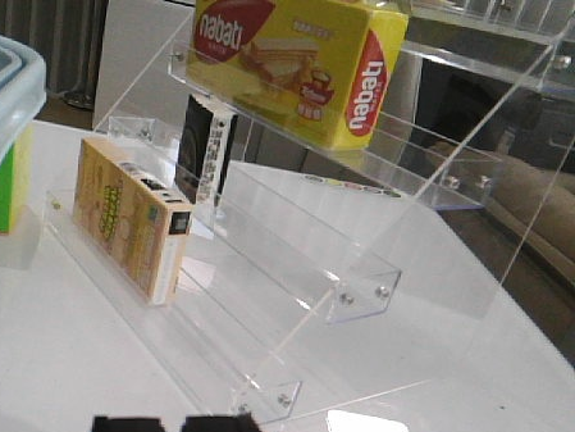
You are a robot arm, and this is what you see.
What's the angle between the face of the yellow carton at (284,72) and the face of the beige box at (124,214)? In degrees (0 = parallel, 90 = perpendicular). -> 3°
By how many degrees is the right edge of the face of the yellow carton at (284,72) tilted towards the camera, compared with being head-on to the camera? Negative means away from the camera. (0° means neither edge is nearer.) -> 48
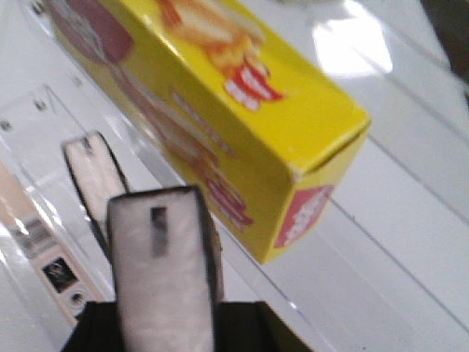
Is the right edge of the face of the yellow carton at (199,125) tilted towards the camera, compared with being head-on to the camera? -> yep
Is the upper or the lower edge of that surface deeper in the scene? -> lower
